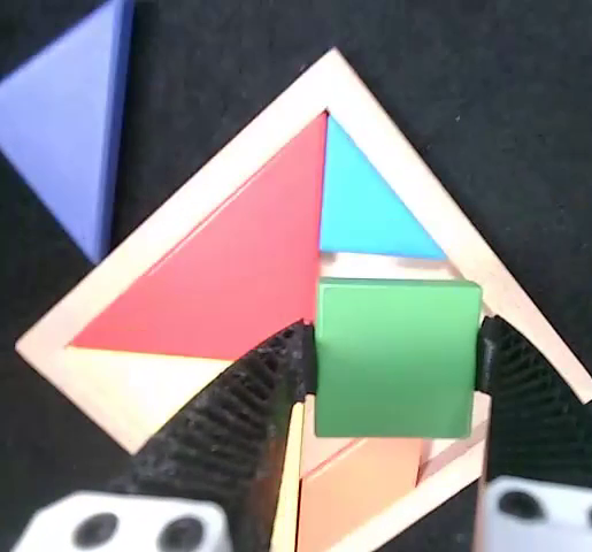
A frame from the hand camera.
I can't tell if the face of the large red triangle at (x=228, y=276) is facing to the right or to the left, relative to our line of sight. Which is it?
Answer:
To the left.
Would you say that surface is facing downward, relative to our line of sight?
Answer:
Yes.
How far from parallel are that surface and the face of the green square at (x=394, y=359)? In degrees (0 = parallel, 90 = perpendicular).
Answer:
4 degrees.
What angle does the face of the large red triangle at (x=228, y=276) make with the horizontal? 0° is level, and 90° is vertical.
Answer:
1 degree.
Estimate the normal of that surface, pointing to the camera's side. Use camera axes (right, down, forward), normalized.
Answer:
(-0.10, 0.31, -0.95)
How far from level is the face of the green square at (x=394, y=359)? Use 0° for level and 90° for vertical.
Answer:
4 degrees.
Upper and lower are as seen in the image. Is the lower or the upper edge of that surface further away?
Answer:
The lower edge.
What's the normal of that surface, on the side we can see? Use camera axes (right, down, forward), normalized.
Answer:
(-0.11, 0.25, -0.96)
